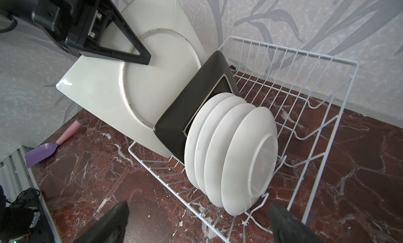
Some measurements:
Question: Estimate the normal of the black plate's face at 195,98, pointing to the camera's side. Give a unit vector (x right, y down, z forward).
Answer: [0.45, -0.10, -0.89]

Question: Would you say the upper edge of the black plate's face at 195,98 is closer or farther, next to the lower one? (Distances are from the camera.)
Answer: Farther.

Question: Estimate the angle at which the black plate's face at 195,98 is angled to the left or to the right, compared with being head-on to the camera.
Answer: 25° to the right.

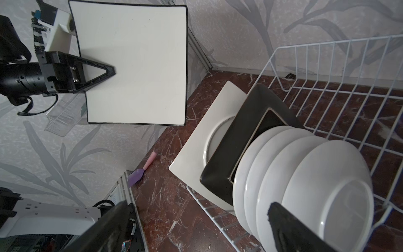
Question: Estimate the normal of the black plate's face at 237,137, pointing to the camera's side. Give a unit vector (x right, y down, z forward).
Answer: [0.01, -0.14, -0.99]

